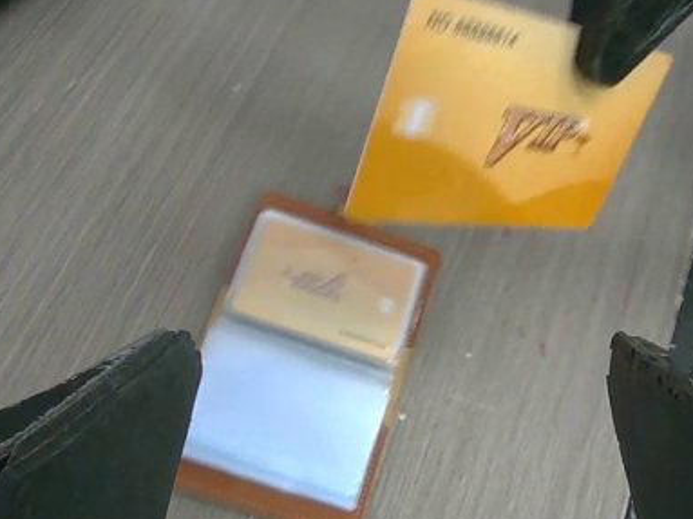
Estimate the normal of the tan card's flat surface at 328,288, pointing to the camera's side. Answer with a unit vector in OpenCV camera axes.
x=0.10, y=-0.35, z=-0.93
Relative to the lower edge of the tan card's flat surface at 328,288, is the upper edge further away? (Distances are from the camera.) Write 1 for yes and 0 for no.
1
